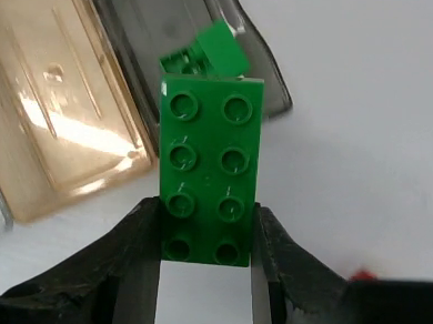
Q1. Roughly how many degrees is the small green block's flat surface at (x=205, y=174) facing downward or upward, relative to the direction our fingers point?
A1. 37 deg up

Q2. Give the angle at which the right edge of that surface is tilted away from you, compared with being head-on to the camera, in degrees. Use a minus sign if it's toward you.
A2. -4

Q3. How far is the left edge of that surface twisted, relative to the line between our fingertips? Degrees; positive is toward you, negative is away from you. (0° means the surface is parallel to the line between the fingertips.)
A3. -1

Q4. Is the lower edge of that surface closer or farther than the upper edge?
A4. Farther

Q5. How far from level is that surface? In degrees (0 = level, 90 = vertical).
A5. 14 deg

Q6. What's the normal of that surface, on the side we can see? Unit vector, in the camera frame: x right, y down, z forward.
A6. (-0.04, 0.22, -0.97)

